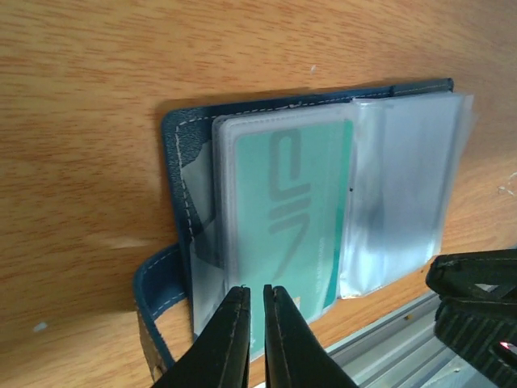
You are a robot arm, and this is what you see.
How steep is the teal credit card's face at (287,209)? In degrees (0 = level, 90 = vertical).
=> 2°.
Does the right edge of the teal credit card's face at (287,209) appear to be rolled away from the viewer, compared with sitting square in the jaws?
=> Yep.
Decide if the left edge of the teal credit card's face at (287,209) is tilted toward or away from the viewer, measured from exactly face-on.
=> Toward the viewer.
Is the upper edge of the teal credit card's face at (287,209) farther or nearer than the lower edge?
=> Nearer.
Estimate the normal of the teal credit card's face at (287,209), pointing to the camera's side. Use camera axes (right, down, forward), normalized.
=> [0.60, 0.29, -0.75]
